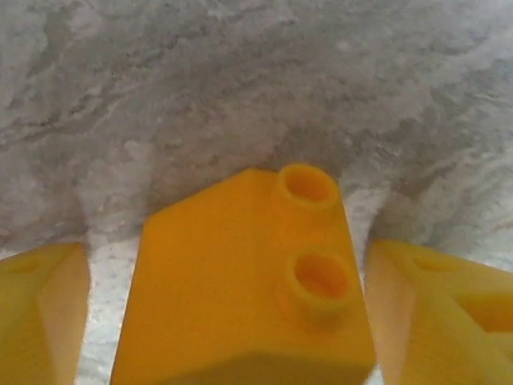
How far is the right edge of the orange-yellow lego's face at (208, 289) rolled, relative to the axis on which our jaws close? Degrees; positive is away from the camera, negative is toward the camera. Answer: -34
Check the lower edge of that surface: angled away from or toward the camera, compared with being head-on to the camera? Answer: toward
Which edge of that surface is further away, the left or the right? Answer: left
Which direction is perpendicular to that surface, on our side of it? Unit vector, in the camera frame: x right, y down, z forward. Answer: x=-0.53, y=-0.60, z=-0.60
